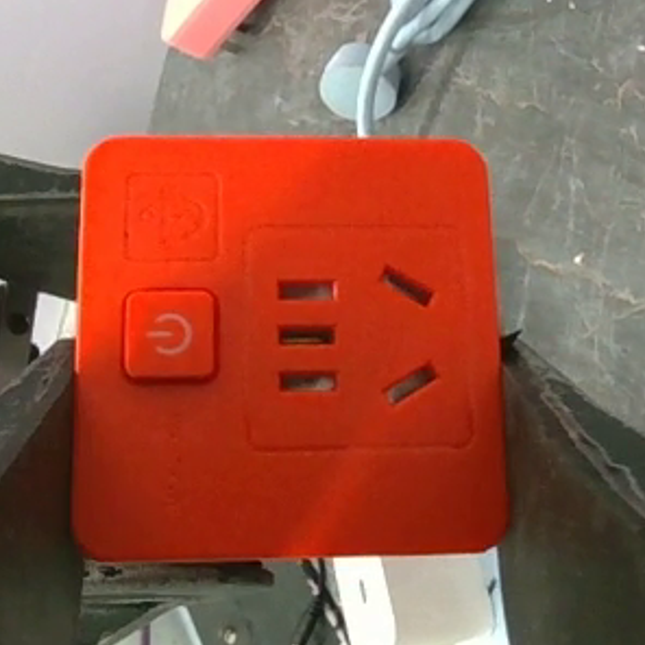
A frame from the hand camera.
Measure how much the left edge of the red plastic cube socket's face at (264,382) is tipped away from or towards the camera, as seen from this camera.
towards the camera by 2°

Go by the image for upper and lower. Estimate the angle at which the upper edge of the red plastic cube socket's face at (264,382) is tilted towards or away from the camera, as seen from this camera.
away from the camera by 8°

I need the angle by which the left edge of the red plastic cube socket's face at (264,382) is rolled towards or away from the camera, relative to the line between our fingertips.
towards the camera by 4°

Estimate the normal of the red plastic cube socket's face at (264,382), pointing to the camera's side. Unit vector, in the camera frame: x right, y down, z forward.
(0.09, -0.20, -0.98)

